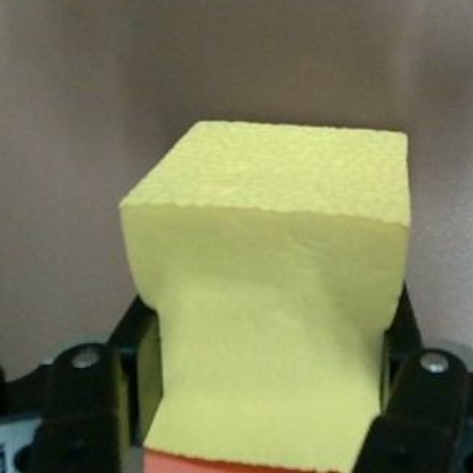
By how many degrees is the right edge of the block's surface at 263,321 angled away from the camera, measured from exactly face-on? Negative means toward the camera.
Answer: -13
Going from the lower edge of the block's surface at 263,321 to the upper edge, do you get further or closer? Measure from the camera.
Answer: closer
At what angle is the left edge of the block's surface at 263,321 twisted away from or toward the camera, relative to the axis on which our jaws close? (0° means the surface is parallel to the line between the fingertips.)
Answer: away by 7°
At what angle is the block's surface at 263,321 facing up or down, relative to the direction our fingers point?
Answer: down by 9°
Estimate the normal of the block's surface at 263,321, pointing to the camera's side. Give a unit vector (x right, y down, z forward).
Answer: (-0.23, 0.45, -0.86)
